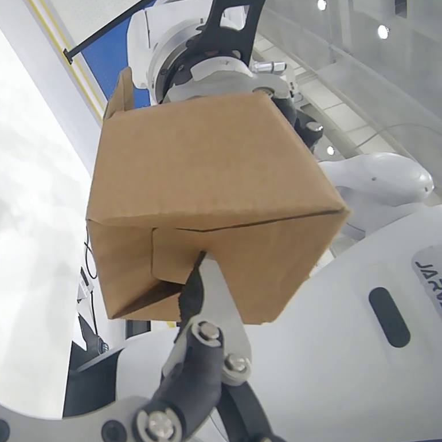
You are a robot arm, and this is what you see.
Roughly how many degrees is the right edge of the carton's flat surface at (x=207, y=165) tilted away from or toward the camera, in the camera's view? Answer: away from the camera by 11°
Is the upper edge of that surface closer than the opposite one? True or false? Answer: false
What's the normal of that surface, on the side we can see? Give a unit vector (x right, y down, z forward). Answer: (0.19, -0.63, -0.75)
